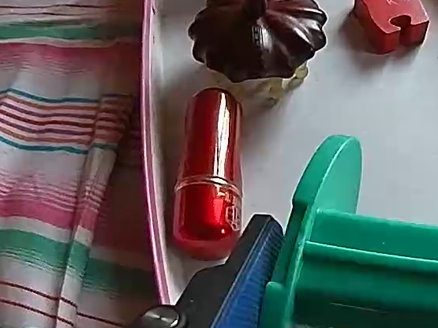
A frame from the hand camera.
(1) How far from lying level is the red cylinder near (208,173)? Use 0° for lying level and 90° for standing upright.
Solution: 0°
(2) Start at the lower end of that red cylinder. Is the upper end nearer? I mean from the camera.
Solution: no
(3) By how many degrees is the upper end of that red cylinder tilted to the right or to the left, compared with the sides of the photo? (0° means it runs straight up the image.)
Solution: 4° to the right
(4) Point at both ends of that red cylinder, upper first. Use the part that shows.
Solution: (216,87) and (205,260)
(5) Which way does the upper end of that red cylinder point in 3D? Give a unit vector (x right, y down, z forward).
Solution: x=0.06, y=-0.84, z=0.53
